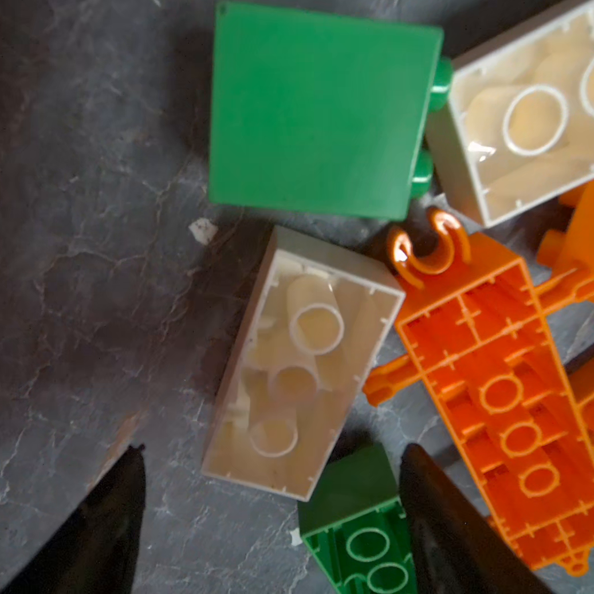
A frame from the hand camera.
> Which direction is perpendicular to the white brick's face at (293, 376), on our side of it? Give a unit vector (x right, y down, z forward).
(0.05, 0.43, -0.90)
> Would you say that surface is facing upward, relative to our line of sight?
No
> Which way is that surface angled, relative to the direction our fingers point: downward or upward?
Up
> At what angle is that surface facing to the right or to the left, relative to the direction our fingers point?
0°
